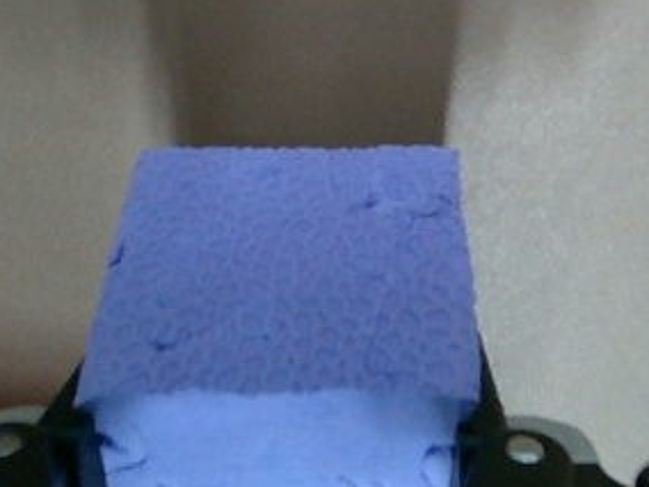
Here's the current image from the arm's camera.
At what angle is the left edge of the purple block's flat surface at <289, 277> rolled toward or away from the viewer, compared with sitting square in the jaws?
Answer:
toward the viewer by 1°
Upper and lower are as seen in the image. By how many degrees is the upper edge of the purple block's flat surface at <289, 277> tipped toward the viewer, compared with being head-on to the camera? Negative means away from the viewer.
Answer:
-44
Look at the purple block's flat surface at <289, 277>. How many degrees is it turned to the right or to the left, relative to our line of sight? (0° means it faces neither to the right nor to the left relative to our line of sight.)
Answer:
to the left by 3°
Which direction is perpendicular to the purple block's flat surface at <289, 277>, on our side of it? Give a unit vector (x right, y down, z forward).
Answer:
(-0.02, -0.72, -0.69)
